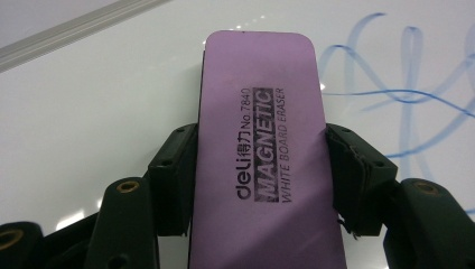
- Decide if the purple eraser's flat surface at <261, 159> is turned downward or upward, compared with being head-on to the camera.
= up
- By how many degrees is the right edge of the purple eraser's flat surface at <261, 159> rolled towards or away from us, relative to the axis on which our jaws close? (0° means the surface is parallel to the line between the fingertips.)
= away by 3 degrees
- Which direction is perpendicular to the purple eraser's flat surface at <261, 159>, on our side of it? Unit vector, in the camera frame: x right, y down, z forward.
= x=0.05, y=-0.36, z=-0.93
